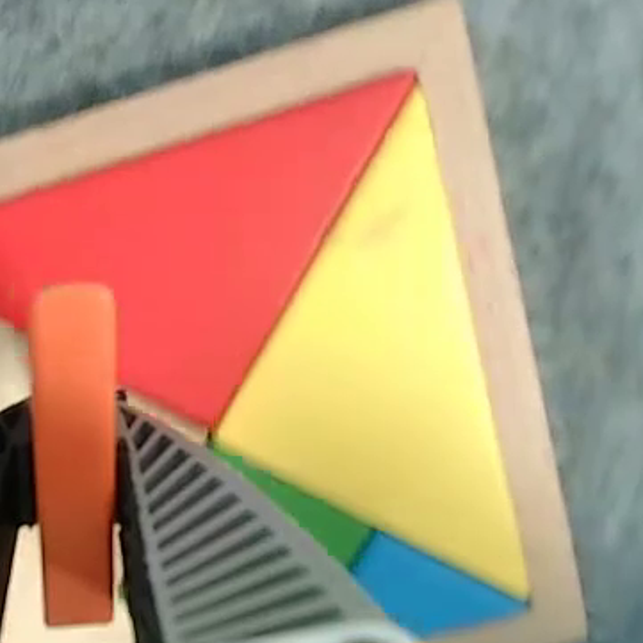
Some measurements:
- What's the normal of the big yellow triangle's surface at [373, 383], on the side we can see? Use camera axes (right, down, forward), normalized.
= [0.27, 0.23, -0.94]
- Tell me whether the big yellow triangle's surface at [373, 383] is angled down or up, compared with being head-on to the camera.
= down
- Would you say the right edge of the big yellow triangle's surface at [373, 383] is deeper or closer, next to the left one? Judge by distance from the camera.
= deeper
